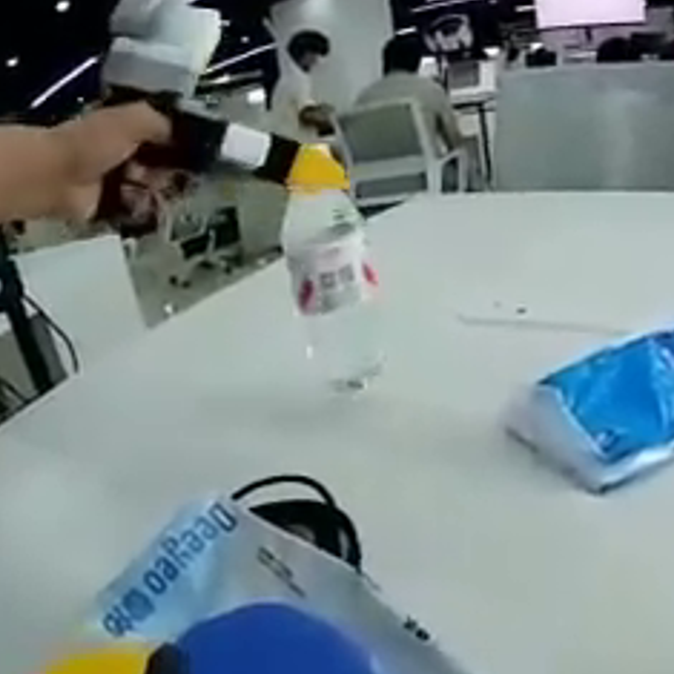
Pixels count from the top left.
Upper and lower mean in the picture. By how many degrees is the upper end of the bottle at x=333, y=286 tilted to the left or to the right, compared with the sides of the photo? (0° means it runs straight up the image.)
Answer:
left by 13 degrees
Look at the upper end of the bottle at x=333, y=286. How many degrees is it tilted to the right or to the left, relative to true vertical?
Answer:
0 degrees
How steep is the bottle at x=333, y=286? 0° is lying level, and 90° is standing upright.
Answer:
89 degrees
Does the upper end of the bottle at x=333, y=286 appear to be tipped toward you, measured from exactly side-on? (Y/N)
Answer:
Y
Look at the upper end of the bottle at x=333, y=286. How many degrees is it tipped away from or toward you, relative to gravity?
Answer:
0 degrees
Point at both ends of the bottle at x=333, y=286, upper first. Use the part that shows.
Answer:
x=312, y=184 and x=357, y=389
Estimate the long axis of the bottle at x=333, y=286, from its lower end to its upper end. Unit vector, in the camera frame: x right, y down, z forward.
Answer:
(-0.23, -0.91, -0.36)
